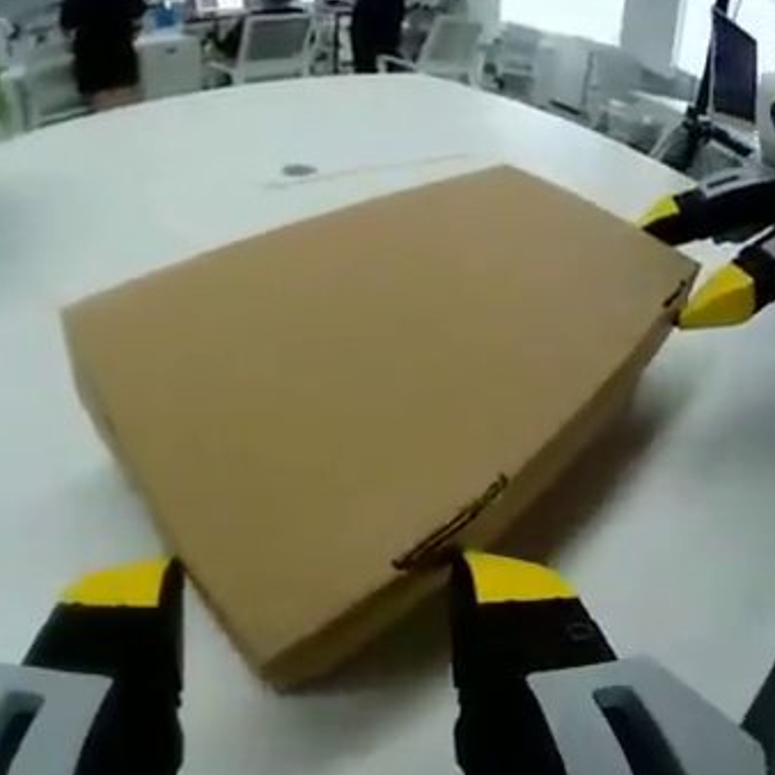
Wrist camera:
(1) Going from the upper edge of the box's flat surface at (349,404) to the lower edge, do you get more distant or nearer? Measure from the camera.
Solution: Nearer
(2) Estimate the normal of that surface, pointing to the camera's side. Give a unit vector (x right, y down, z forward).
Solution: (0.11, -0.69, -0.72)
